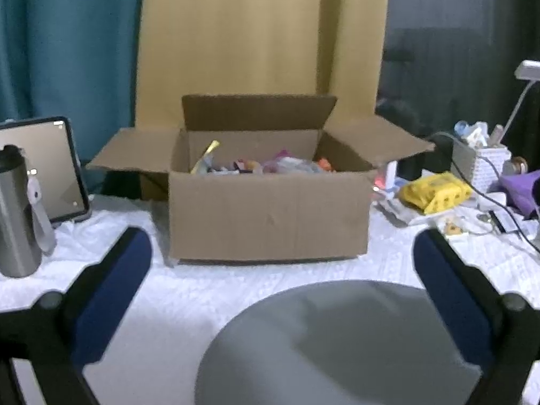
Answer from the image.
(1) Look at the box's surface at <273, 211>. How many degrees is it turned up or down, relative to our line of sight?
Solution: Down by 13 degrees.
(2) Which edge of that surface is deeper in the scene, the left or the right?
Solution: Right.
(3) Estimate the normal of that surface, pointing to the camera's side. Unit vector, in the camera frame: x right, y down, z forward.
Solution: [0.18, 0.20, -0.96]
